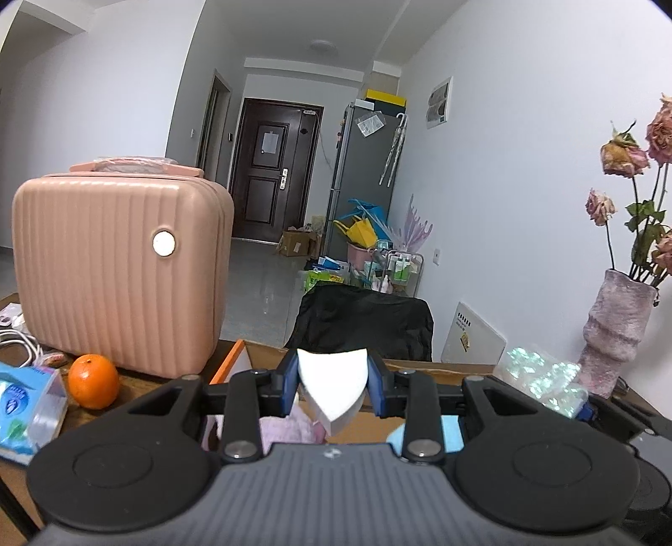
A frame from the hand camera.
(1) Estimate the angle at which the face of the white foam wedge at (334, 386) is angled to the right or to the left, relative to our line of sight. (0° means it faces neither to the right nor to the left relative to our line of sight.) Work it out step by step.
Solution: Normal (right, down, forward): (-0.02, -0.82, -0.57)
Result: 2° to the left
